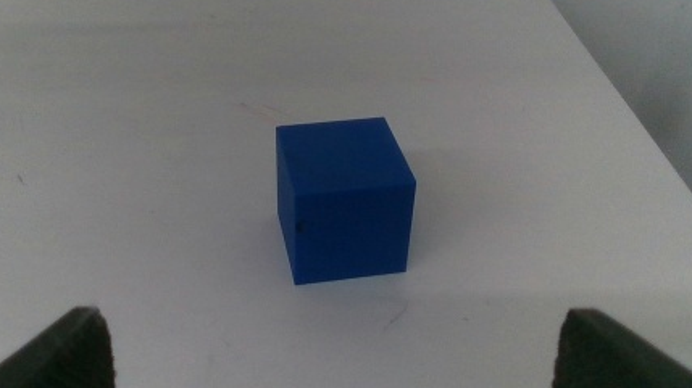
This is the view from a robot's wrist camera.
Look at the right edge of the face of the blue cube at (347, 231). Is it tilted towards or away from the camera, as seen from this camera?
away

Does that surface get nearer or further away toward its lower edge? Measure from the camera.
further away

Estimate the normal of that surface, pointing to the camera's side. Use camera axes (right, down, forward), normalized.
x=0.22, y=0.63, z=-0.75

